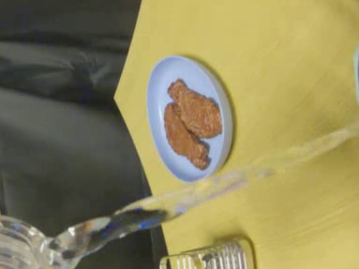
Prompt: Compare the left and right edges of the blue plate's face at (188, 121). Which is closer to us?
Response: Right

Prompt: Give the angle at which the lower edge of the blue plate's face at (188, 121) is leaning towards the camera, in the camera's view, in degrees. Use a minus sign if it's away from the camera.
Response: -4

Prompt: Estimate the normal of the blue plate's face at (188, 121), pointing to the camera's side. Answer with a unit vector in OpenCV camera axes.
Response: [-0.84, 0.05, -0.54]

